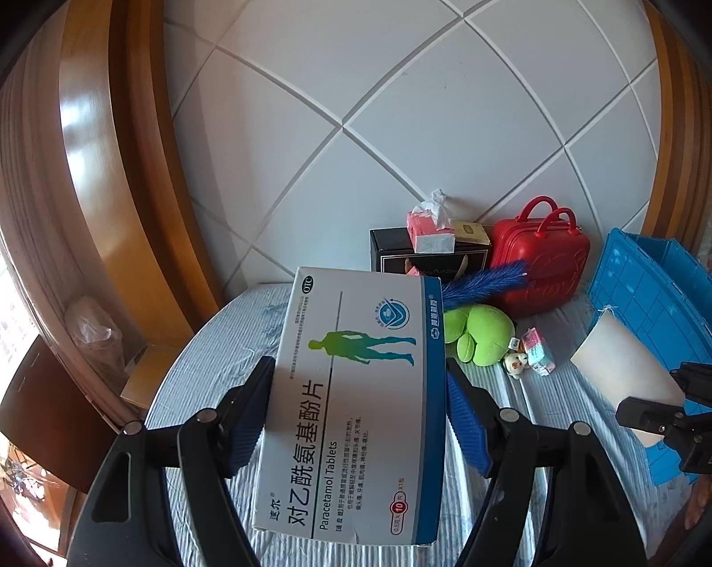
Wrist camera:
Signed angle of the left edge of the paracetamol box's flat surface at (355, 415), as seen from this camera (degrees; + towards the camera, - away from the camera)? 2
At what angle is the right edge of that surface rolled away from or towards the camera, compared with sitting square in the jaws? 1° away.
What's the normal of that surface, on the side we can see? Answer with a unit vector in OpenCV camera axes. x=0.03, y=-0.54, z=-0.84
